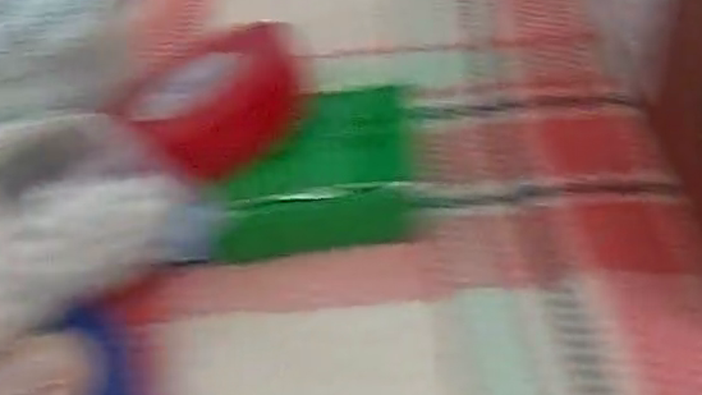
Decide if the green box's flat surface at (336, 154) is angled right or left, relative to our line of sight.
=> Left.
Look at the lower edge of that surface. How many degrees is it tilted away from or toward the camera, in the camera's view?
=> Toward by 55 degrees.
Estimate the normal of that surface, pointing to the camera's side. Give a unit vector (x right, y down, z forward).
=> x=-0.10, y=-0.79, z=-0.61
